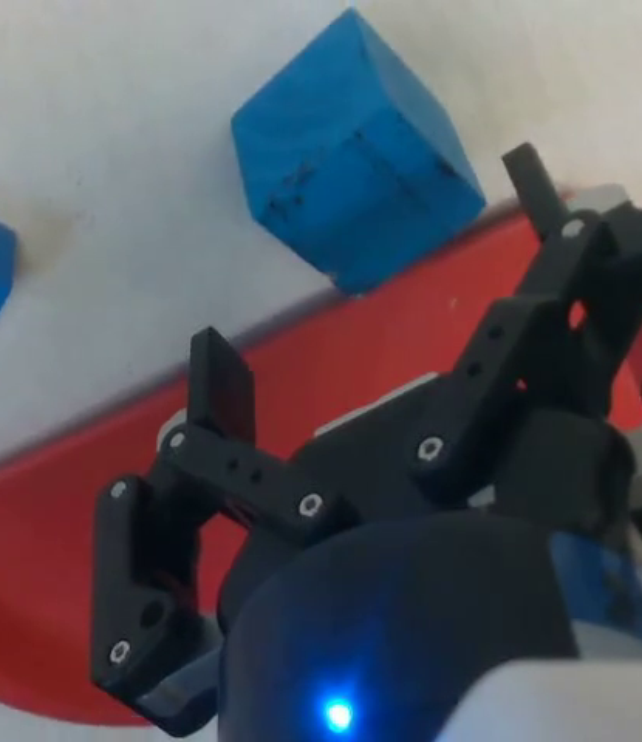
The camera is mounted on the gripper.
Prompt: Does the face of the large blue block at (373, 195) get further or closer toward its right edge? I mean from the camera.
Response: further

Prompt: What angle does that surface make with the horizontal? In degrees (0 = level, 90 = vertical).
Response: 7 deg

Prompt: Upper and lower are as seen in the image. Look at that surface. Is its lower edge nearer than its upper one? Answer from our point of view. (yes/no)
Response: no

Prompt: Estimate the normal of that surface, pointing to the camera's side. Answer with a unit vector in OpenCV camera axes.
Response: [0.11, 0.80, -0.59]

